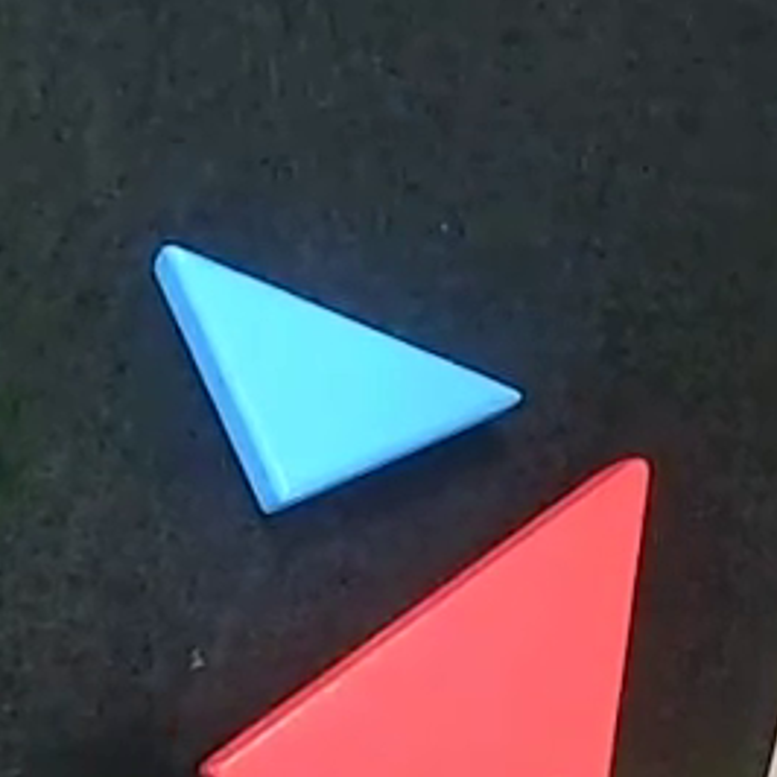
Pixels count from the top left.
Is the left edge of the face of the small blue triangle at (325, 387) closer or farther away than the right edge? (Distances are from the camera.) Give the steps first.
Normal (right, down, forward): [0.36, -0.27, -0.89]
Result: closer
